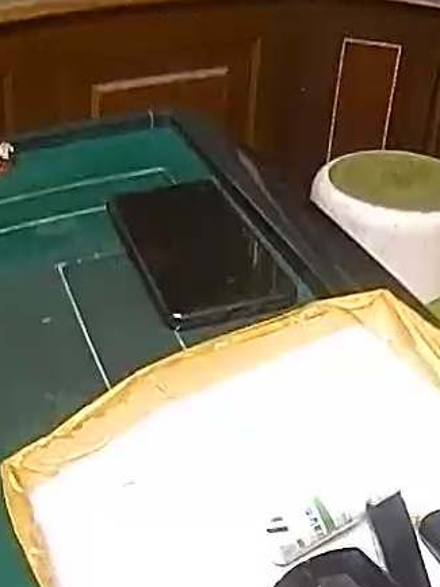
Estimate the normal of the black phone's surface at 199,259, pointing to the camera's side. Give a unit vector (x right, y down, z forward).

[-0.03, -0.84, -0.54]

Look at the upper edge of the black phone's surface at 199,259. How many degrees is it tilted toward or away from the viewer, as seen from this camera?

away from the viewer by 60 degrees

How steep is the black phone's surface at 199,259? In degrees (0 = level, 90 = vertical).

1 degree

